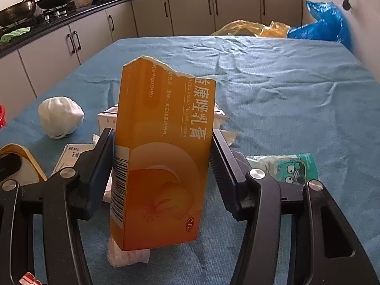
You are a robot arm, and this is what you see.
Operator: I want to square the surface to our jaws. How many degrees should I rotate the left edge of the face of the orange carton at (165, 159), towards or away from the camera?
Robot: turn it 18 degrees away from the camera
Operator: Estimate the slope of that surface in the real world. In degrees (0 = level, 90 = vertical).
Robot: 58 degrees
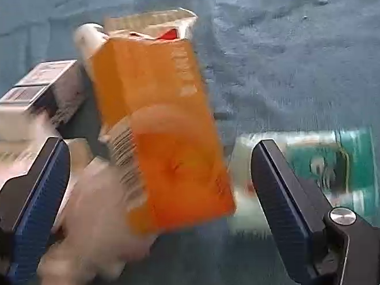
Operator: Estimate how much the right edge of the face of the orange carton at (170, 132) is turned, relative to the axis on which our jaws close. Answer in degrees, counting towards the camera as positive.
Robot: -18
